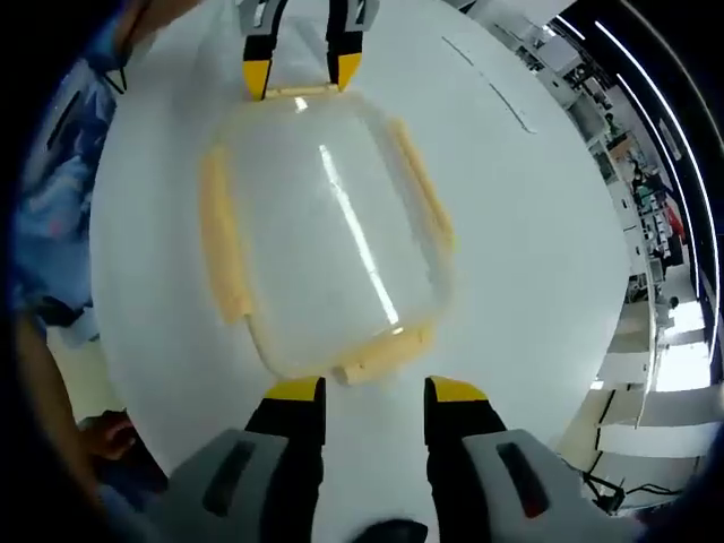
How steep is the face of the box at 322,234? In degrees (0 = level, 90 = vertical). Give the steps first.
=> Normal (right, down, forward): (0.28, -0.19, -0.94)
Up: (0.28, -0.19, -0.94)
Result: 0 deg
